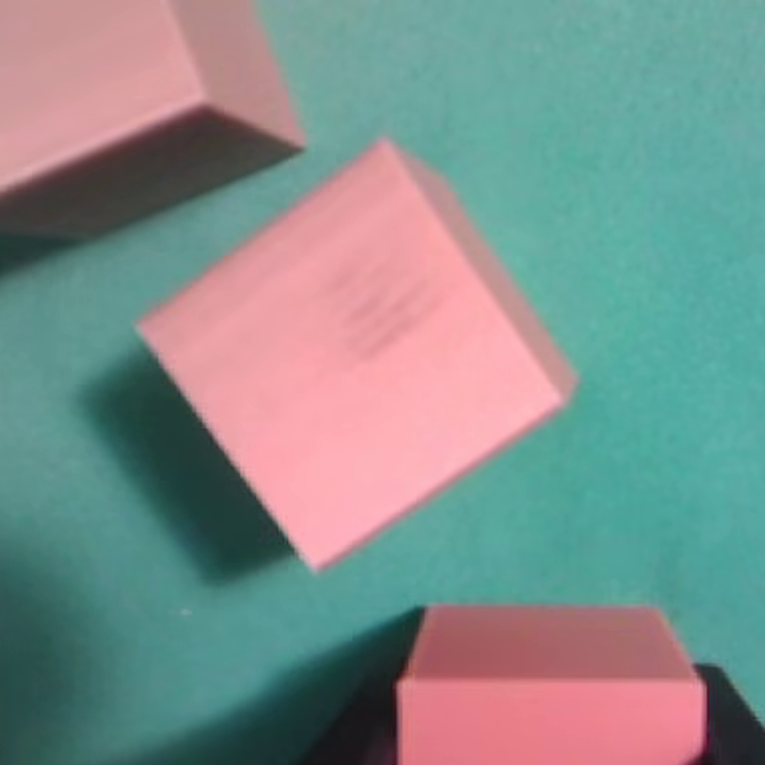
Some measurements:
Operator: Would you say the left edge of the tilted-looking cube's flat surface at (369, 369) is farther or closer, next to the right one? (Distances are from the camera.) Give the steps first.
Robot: Normal (right, down, forward): [-0.25, 0.10, -0.96]
Result: Farther.
